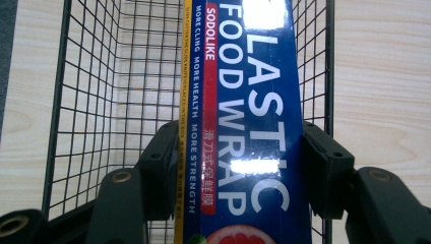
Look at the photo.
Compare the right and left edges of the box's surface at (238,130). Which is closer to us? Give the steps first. Normal (right, down, forward): x=0.08, y=-0.25, z=-0.96
Result: the left edge
